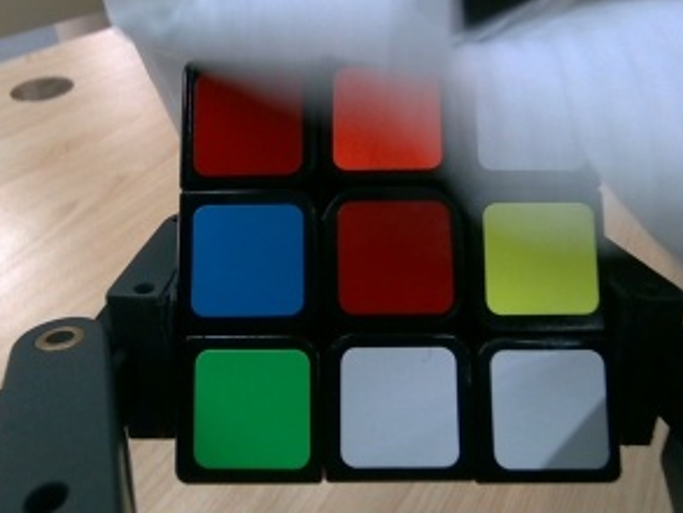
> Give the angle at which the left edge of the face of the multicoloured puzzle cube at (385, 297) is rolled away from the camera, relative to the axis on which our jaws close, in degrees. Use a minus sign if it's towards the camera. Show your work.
Normal (right, down, forward): [0.02, -0.02, -1.00]
Line between the fingertips: [1.00, 0.00, 0.05]
Result: 2
